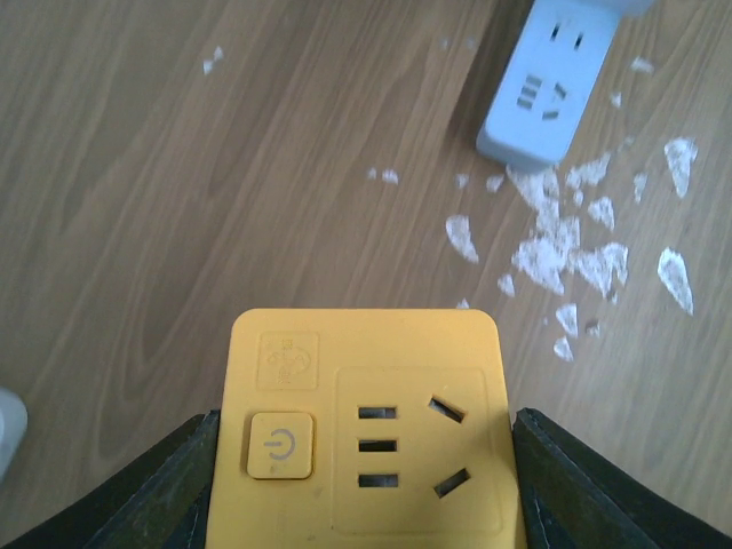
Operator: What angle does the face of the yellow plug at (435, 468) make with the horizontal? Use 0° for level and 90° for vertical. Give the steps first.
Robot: Normal (right, down, forward): [0.04, -0.47, -0.88]
Up: [-0.01, -0.07, -1.00]
Result: 24°
